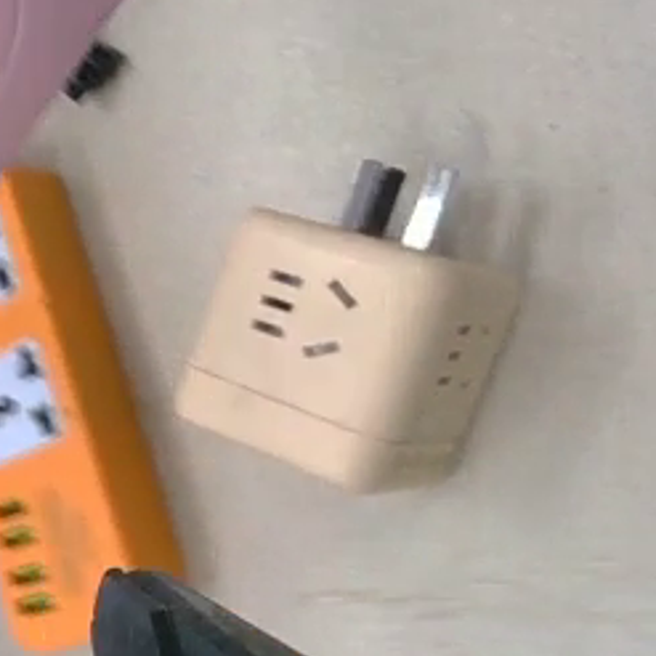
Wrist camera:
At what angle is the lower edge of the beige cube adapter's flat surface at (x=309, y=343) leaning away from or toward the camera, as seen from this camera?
3° toward

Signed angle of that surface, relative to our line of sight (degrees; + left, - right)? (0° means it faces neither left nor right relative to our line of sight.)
23

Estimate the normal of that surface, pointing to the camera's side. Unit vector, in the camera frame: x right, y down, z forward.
[-0.38, -0.06, -0.92]

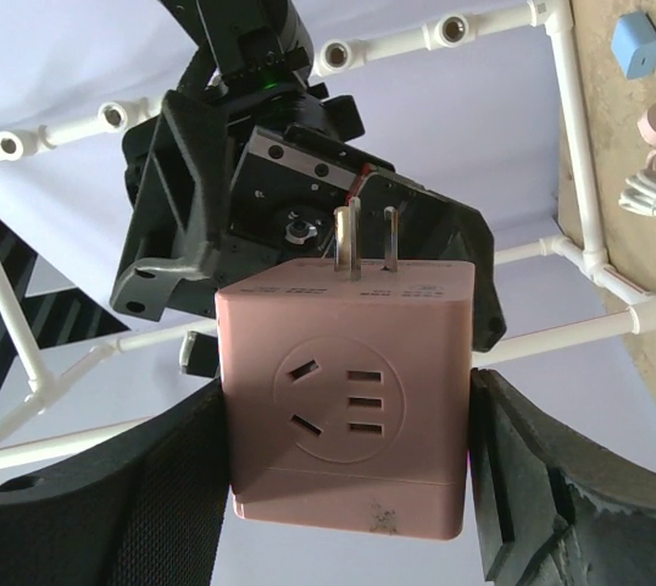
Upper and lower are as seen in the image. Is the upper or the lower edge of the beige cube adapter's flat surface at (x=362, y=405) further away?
lower

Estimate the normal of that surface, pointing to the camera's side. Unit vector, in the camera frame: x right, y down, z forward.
[-0.25, 0.25, -0.94]

